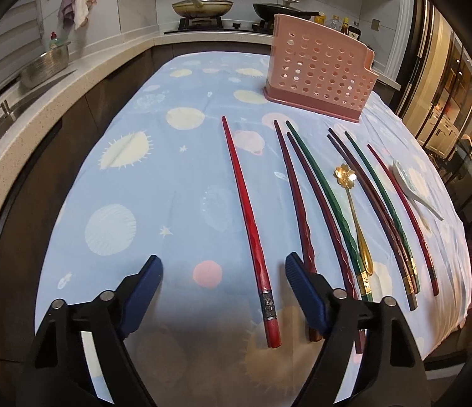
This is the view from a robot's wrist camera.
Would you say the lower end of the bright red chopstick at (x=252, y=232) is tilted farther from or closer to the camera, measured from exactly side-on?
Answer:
closer to the camera
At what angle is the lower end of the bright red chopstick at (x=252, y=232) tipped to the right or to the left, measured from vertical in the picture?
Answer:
13 deg to the right
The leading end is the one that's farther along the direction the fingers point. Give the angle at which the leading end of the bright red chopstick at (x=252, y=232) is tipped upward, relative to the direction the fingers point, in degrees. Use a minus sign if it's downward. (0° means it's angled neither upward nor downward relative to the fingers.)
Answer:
41
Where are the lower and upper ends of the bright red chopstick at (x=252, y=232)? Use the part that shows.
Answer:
(x=275, y=348) and (x=223, y=116)
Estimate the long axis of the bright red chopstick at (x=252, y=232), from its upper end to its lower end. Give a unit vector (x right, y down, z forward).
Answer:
[0.17, 0.83, -0.54]
